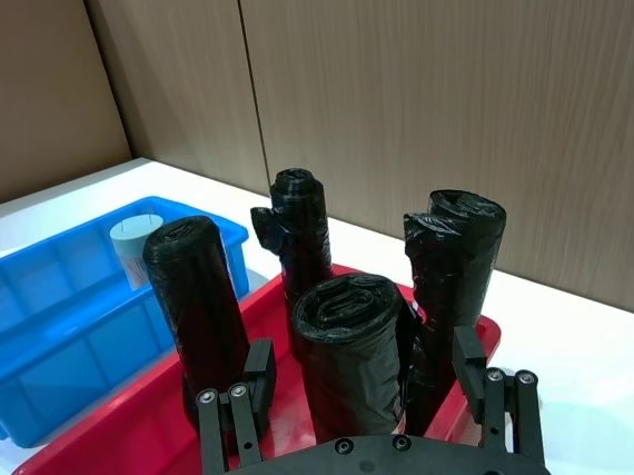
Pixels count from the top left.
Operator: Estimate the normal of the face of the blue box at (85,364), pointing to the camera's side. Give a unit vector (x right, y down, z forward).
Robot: x=0.78, y=0.31, z=-0.55
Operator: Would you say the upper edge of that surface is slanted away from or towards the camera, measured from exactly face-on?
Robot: towards
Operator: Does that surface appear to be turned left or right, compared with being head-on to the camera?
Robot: right
